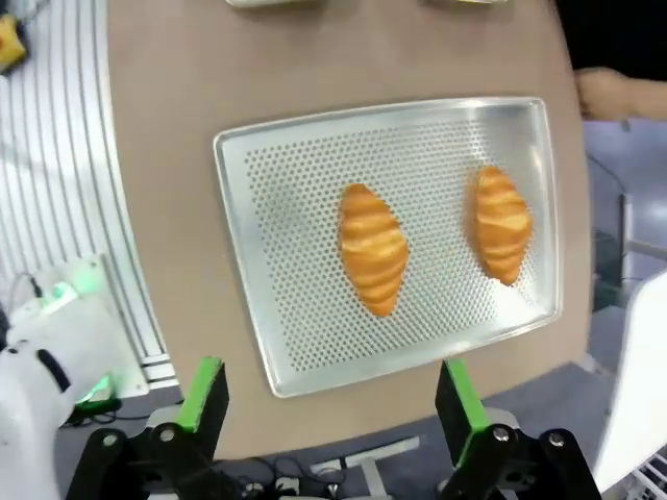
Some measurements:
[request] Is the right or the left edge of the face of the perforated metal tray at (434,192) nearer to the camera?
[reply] left
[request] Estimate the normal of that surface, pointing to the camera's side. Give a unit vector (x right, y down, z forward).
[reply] (0.15, 0.18, -0.97)
